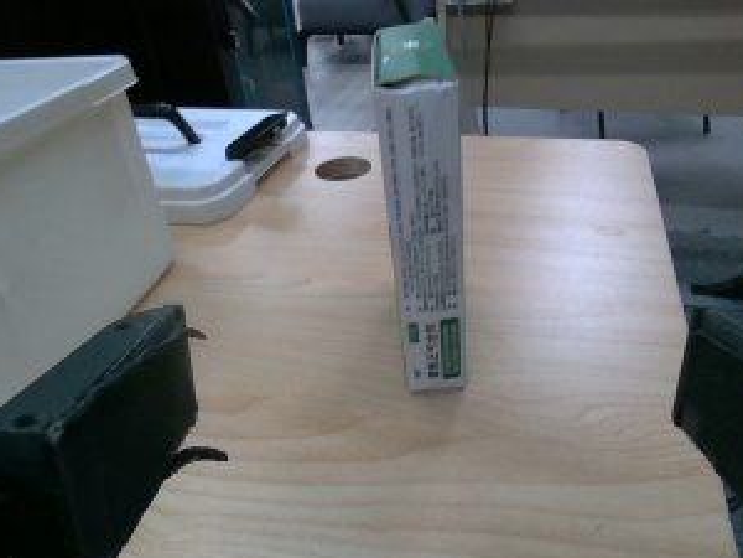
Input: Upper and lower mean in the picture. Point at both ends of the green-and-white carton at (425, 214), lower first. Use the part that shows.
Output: (437, 390) and (412, 20)
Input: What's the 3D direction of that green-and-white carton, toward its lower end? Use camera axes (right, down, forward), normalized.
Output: x=0.12, y=0.82, z=0.56
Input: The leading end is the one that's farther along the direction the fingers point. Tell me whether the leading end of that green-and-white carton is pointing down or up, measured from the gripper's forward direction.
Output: down
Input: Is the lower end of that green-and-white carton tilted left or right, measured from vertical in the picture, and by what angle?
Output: 4 deg right
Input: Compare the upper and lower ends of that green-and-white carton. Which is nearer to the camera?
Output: upper
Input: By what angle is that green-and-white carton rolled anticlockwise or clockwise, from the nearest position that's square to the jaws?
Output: 6 deg anticlockwise
